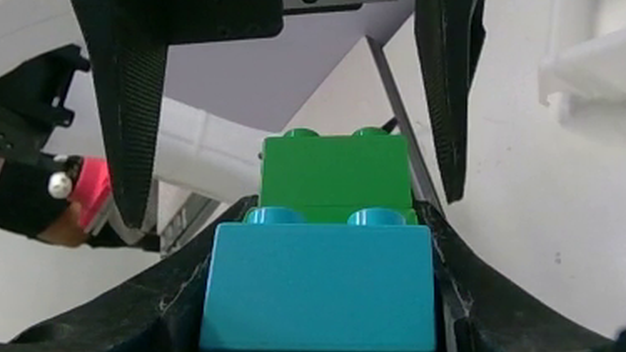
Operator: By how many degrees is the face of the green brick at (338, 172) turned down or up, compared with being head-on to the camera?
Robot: 38 deg up
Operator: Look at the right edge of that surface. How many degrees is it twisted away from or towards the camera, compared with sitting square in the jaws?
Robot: 0 deg
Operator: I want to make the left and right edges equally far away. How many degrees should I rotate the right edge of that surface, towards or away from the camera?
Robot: Turn it 2 deg away from the camera
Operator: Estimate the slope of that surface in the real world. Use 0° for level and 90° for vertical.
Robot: 51 deg
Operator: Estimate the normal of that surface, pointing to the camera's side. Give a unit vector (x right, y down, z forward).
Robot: x=-0.06, y=-0.61, z=-0.79
